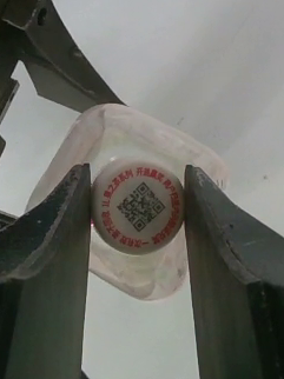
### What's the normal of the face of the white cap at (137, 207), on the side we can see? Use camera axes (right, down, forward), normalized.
x=0.16, y=0.06, z=-0.99

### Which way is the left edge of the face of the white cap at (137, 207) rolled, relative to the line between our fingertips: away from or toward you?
Toward

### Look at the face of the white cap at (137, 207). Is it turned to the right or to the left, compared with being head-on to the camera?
Right

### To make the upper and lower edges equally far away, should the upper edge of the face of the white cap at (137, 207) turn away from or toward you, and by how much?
Turn it away from me by 6°

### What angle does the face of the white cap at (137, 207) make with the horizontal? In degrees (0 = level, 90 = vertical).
25°

